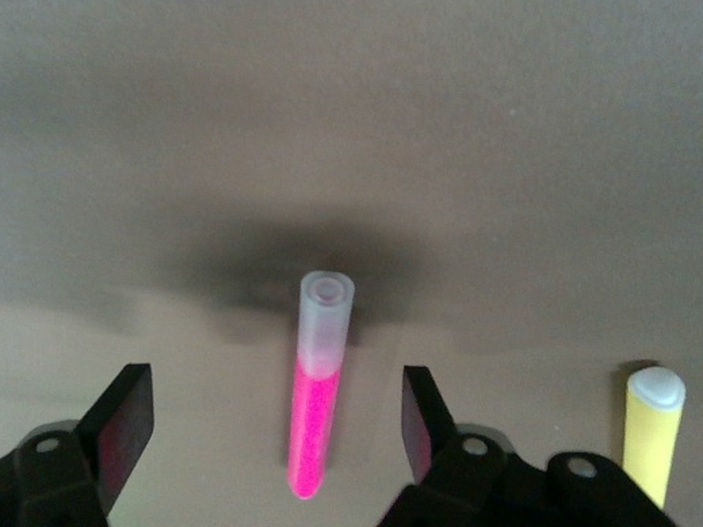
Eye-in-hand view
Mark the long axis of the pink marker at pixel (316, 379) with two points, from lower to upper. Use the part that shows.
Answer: (302, 499) and (329, 272)
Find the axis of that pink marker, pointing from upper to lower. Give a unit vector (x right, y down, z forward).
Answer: [-0.11, 0.72, 0.69]
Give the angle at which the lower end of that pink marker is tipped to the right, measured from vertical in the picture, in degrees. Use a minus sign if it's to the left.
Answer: -7
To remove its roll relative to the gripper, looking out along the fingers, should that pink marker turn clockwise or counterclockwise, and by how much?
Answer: Turn it 5 deg counterclockwise
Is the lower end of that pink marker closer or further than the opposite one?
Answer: Further
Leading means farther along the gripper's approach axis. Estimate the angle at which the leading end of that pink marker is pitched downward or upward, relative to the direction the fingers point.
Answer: 57 deg downward
